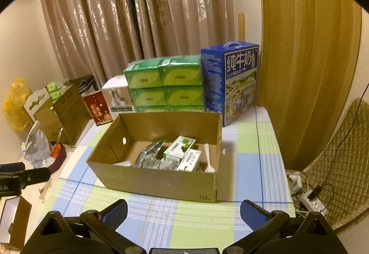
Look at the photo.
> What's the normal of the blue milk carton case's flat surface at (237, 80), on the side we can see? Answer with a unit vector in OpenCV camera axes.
[0.64, 0.40, -0.65]
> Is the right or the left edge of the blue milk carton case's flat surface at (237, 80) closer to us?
left
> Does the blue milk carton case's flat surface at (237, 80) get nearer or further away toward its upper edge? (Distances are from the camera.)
nearer
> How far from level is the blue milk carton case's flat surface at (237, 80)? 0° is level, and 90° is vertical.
89°
